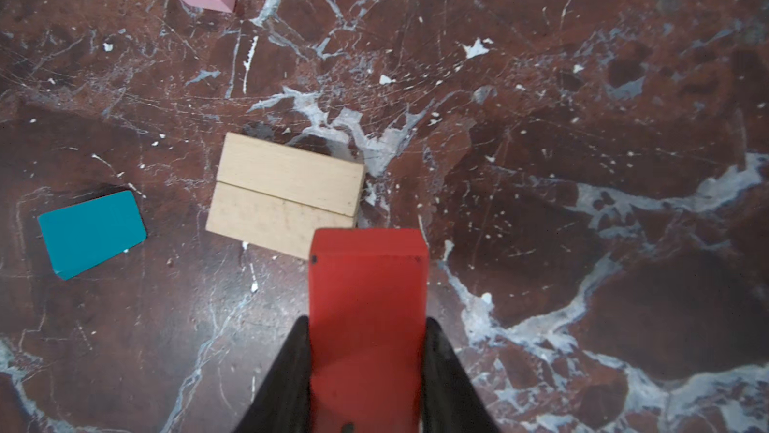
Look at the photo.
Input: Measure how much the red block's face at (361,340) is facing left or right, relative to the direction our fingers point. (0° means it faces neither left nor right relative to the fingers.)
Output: 3° left
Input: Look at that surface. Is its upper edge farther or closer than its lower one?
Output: closer
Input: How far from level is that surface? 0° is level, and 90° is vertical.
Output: 13°
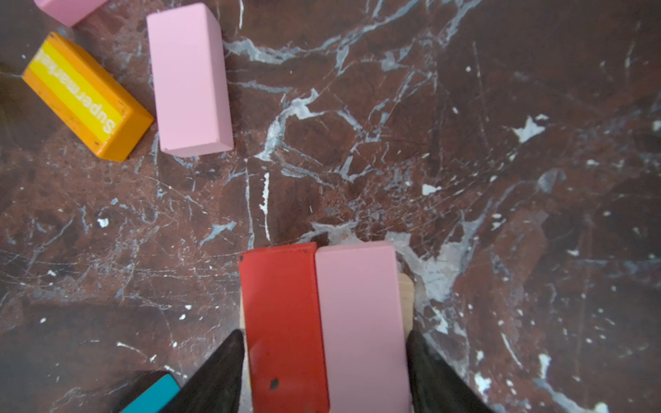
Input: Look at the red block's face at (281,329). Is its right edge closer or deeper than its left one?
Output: closer
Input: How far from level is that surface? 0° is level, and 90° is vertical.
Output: 1°
